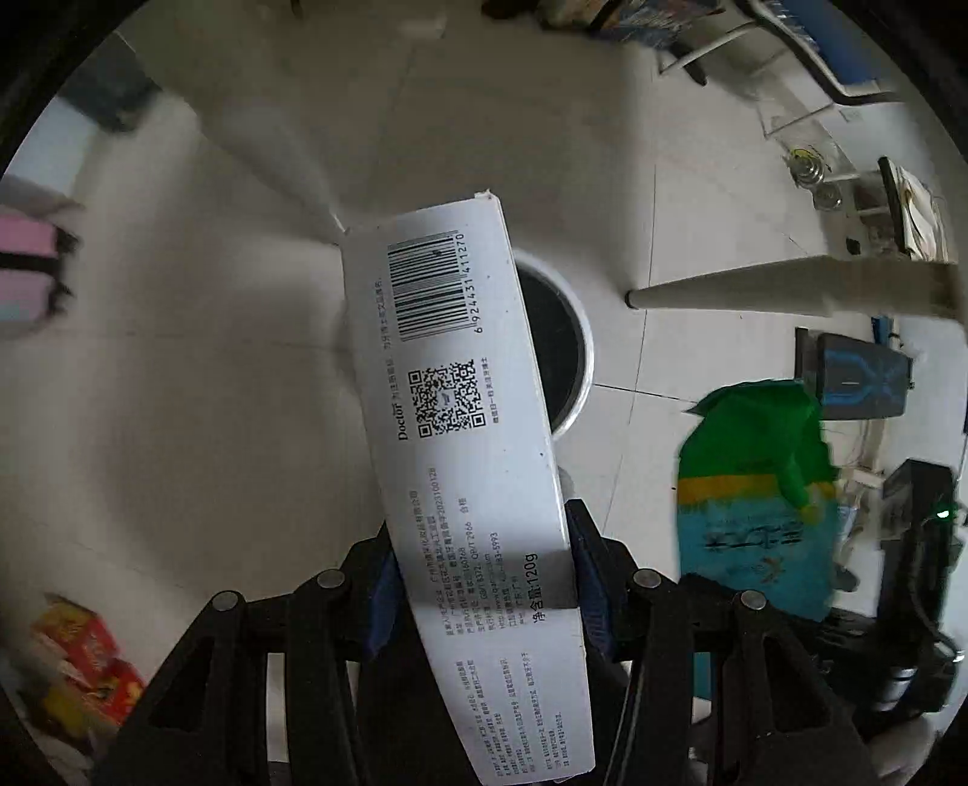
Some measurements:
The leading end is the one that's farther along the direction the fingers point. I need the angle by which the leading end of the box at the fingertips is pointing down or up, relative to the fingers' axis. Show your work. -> Ends: upper [411, 203]; lower [540, 783]
Axis, lower to upper (right, down, forward): [-0.20, -0.98, 0.06]
Fingers: [-0.01, -0.22, 0.98]
Result: up by 74 degrees
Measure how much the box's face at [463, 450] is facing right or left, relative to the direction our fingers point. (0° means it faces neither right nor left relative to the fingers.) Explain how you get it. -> Normal (right, down, forward): [0.00, -0.06, -1.00]
Fingers: [-0.01, -0.22, 0.98]
Result: left by 1 degree
